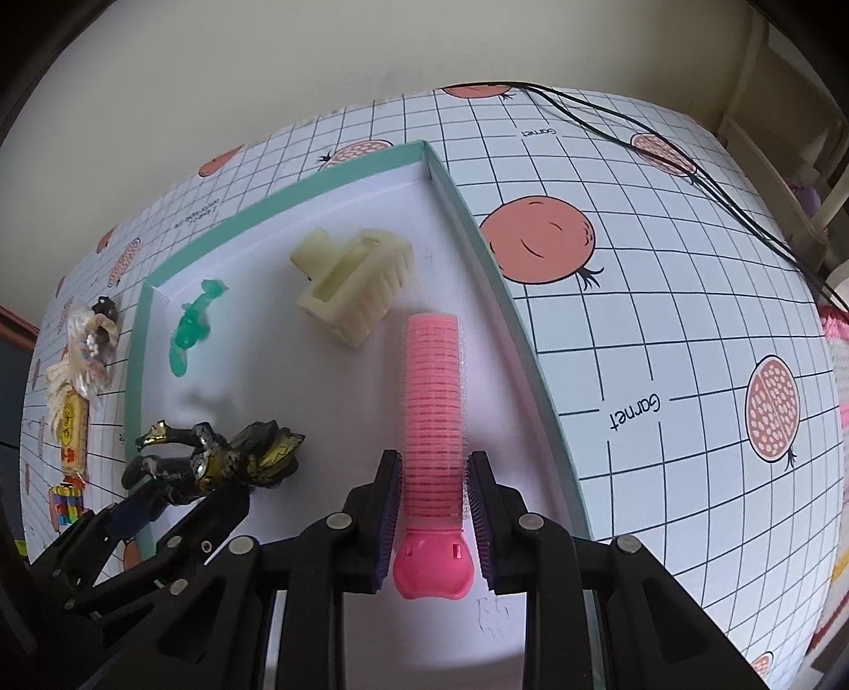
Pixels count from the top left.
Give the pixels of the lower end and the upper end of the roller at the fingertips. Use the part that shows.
(434,600) and (431,313)

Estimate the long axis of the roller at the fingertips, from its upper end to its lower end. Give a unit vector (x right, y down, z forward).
[0.00, 0.92, -0.40]

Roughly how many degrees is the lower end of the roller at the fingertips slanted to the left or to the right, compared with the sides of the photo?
Right by 1 degree

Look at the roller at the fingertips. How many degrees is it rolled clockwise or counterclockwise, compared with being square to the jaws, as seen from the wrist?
CCW by 1 degree

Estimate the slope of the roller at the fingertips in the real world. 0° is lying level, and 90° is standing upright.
1 degree

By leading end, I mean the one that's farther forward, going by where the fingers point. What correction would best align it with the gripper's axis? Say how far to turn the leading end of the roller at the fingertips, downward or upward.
Turn it down by 57 degrees

